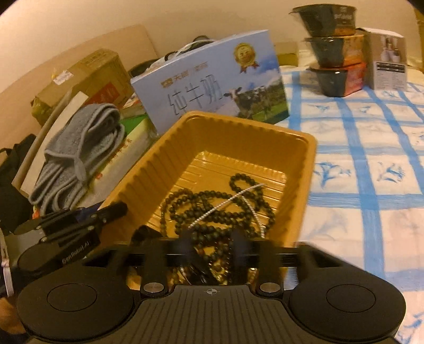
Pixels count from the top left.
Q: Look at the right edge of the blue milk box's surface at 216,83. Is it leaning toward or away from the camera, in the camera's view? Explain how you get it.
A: Normal (right, down, forward): (0.36, 0.46, -0.81)
Result: Away from the camera.
